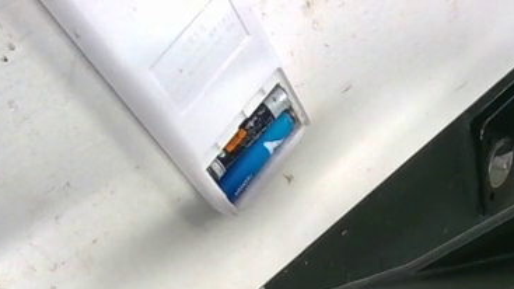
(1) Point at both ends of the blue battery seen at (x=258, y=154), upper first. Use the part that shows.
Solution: (x=293, y=114) and (x=223, y=194)
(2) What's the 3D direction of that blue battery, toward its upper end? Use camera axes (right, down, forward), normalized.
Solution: [0.63, -0.68, 0.38]
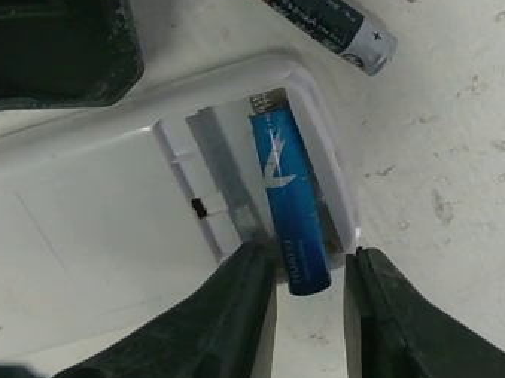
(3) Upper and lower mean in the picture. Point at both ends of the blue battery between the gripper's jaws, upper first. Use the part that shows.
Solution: (x=266, y=95) and (x=313, y=293)
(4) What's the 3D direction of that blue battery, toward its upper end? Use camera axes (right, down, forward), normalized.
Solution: [-0.24, -0.95, -0.20]
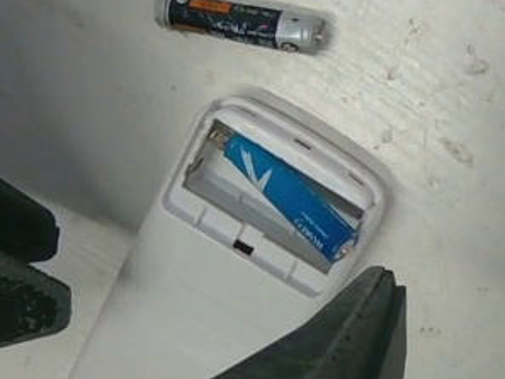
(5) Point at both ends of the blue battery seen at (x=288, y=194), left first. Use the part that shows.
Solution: (x=226, y=136) and (x=348, y=249)
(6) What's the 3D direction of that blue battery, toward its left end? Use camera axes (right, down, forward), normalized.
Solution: [-0.69, -0.66, 0.29]
